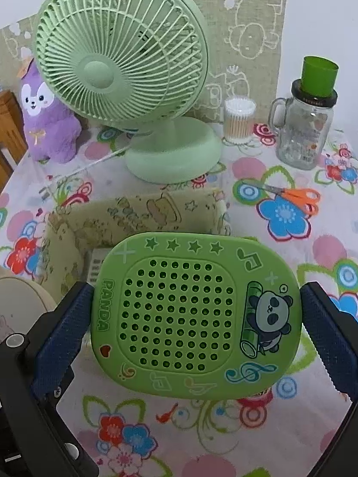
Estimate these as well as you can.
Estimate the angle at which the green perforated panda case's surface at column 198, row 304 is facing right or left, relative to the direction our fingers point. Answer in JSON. {"direction": "none", "degrees": 0}
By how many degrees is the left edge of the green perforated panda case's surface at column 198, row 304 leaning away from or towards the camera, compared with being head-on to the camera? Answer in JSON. {"direction": "none", "degrees": 0}
